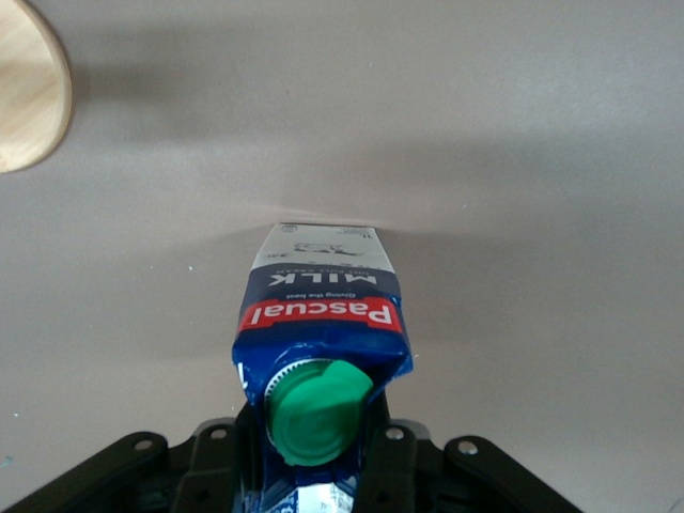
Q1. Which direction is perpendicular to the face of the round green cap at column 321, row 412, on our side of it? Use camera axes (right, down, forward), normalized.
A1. x=0.14, y=0.02, z=-0.99

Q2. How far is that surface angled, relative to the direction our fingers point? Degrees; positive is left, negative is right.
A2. -9

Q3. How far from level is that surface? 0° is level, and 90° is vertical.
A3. 16 degrees.

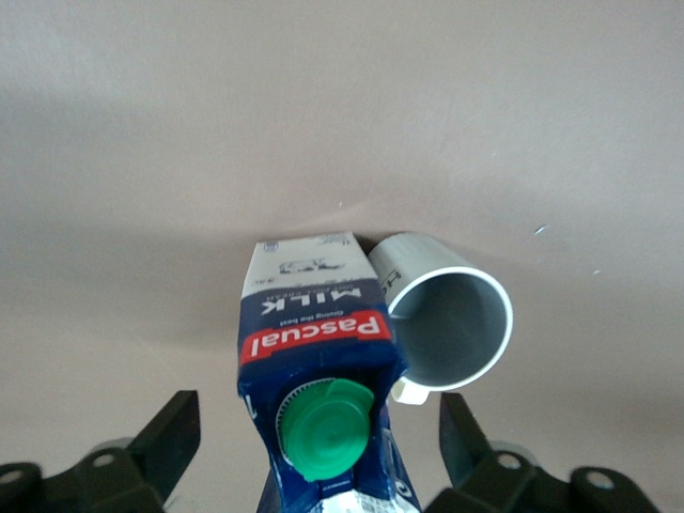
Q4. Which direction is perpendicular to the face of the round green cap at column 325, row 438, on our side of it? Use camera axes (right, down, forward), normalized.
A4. x=0.16, y=0.14, z=-0.98

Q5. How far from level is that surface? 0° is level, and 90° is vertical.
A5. 9 degrees.

